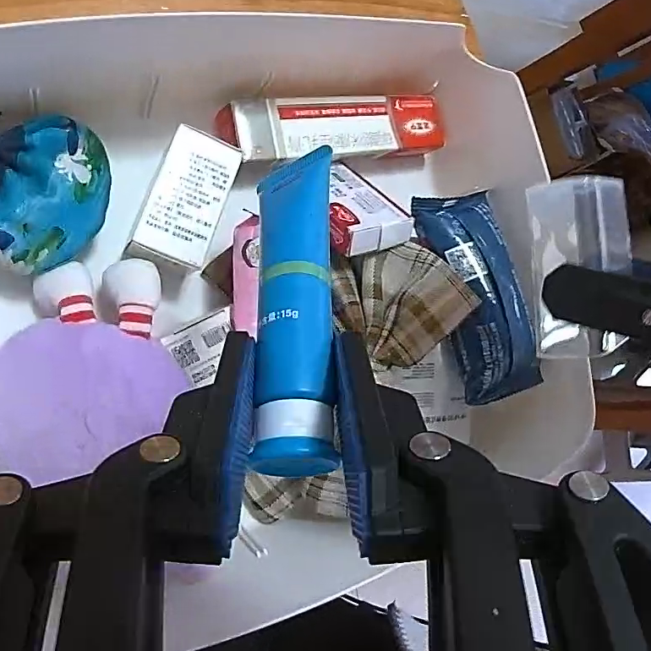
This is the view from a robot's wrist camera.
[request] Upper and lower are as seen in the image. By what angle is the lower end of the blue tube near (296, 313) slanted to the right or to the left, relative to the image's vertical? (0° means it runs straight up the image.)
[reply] To the left by 1 degree
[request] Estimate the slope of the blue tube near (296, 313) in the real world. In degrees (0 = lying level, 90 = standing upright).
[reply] 24 degrees
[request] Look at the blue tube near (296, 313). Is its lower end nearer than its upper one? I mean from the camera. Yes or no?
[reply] Yes
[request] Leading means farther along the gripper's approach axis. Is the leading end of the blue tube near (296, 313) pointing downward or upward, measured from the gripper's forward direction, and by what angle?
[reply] Upward by 35 degrees
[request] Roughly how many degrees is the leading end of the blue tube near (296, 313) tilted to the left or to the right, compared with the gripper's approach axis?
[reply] To the right by 2 degrees
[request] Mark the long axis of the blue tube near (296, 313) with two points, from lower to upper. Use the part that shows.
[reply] (293, 478) and (298, 147)
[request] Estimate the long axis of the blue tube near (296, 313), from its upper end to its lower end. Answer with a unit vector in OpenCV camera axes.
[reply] (0.02, 0.88, -0.47)
